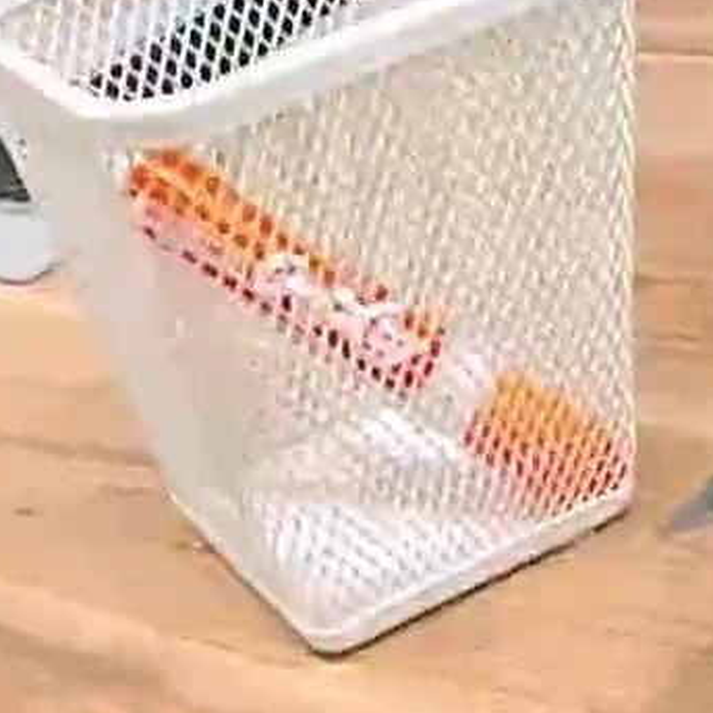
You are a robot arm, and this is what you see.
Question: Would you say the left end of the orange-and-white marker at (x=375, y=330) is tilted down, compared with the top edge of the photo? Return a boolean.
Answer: false

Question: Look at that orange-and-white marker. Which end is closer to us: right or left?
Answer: left

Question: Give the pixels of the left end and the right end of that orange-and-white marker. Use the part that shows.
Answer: (x=127, y=169) and (x=622, y=491)

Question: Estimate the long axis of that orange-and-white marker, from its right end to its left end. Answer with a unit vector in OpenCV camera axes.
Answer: x=-0.66, y=-0.41, z=-0.63

